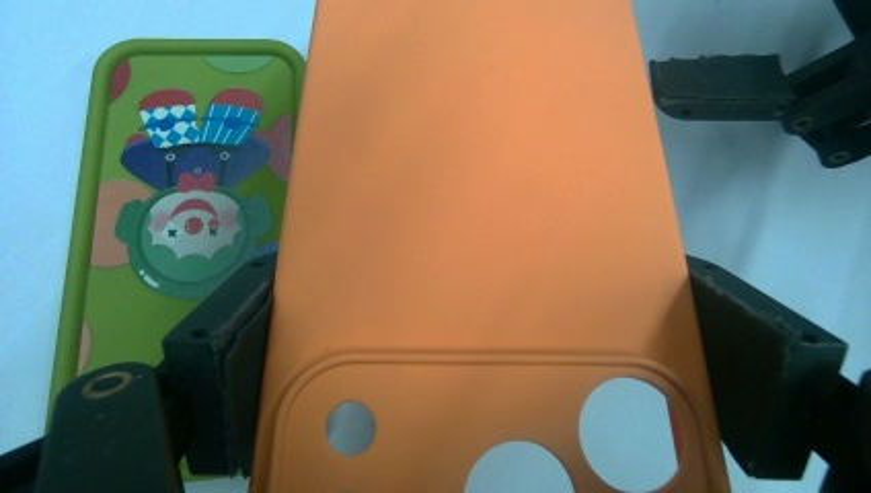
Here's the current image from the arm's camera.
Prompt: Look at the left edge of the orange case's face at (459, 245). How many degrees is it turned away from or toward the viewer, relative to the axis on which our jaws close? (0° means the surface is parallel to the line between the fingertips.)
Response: 0 degrees

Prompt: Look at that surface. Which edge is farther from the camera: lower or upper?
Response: the upper edge

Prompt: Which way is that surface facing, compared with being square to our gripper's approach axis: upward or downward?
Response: upward

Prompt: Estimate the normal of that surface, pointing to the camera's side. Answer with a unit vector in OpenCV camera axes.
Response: [0.01, -0.34, -0.94]

